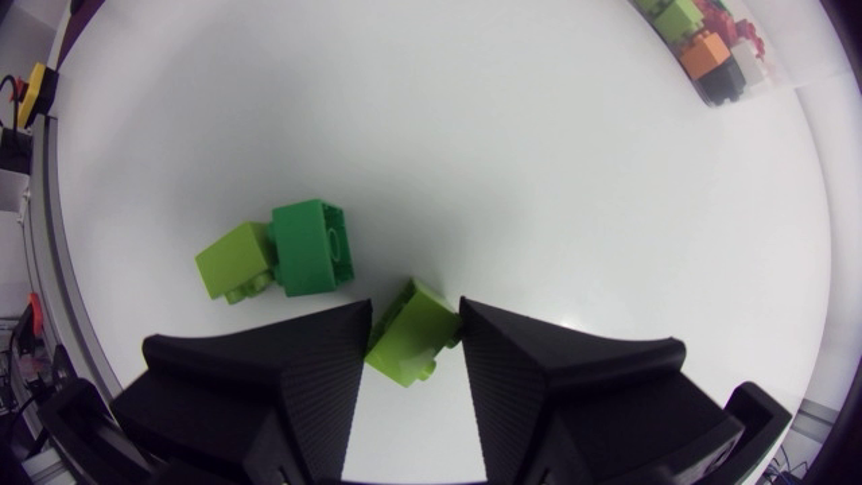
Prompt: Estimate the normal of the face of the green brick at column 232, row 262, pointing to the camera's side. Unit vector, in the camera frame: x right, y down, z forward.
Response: x=0.04, y=0.02, z=-1.00

